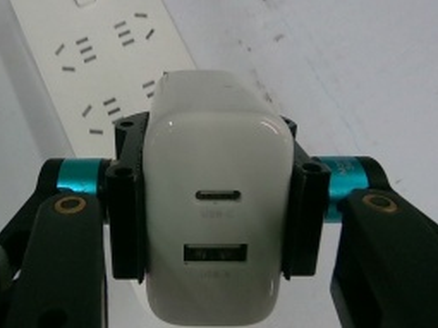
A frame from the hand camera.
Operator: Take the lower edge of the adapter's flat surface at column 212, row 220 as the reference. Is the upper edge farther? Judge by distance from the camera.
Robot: No.
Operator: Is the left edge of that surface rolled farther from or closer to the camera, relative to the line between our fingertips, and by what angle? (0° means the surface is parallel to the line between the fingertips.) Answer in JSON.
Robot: {"direction": "farther", "degrees": 1}
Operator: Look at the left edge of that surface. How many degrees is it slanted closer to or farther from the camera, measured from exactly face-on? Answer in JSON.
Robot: {"direction": "closer", "degrees": 7}
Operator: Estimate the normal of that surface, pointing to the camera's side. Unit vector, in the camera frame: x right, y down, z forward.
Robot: [0.13, 0.36, -0.92]
